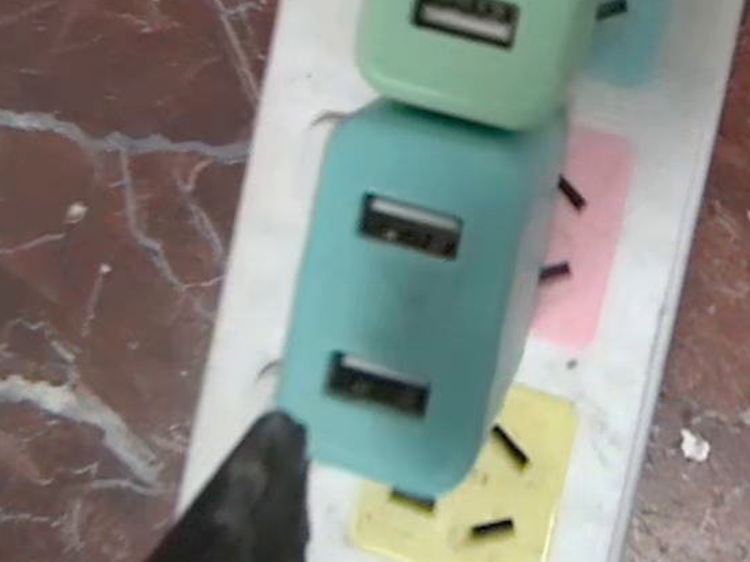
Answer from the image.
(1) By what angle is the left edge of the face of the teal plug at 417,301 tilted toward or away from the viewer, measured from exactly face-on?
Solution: 15° away.
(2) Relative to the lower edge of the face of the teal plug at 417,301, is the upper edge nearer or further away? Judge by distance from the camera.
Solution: Nearer.
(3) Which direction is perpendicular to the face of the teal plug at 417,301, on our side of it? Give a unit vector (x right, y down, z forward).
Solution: (-0.29, 0.31, -0.90)
